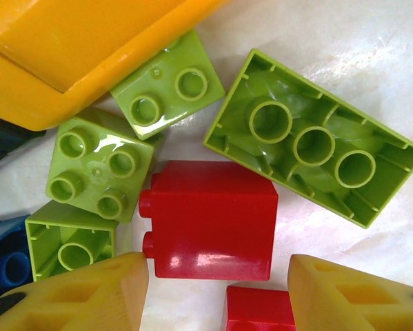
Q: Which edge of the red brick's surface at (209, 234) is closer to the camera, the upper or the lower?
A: Upper.
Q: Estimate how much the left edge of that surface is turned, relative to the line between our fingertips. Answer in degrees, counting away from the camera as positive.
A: 1
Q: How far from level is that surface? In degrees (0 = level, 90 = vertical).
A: 2 deg.
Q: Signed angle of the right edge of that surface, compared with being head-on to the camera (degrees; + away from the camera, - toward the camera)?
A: -3
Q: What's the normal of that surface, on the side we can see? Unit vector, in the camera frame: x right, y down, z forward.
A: (-0.06, 0.29, -0.96)
